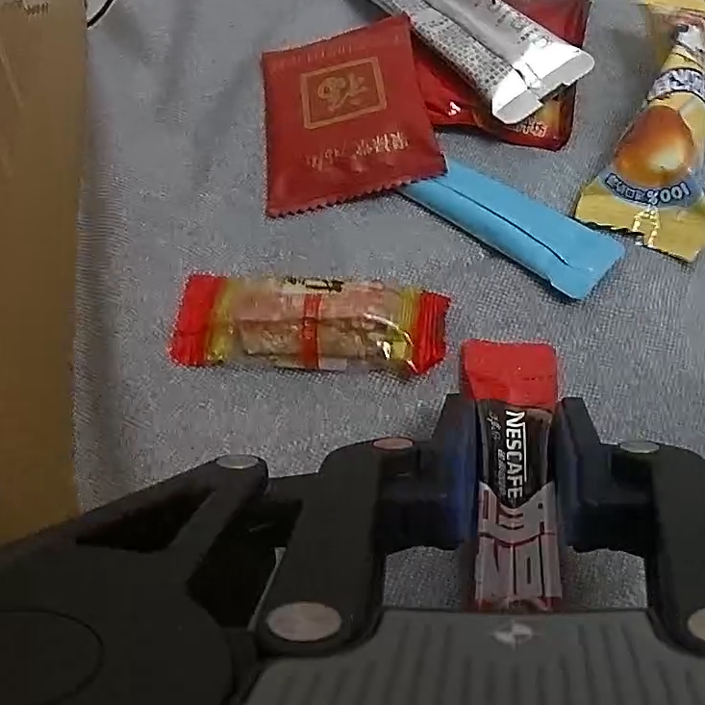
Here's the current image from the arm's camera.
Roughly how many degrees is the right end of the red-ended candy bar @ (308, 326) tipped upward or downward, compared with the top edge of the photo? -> downward by 5°
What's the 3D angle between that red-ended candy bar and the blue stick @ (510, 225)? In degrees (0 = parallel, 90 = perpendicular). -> 34°
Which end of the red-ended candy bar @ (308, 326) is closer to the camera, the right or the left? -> the right end
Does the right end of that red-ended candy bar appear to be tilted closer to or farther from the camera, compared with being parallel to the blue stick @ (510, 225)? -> farther from the camera
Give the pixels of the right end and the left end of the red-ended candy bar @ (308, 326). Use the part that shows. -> (448, 337) and (170, 312)
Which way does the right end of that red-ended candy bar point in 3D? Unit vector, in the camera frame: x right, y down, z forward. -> [0.98, 0.08, -0.19]
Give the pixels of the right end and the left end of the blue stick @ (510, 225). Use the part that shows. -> (608, 282) and (411, 169)
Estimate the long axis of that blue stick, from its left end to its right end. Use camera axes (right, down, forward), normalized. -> [0.72, 0.53, -0.45]
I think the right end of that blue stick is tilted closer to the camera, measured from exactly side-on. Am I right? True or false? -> true
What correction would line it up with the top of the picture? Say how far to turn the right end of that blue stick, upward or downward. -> turn it upward by 30°
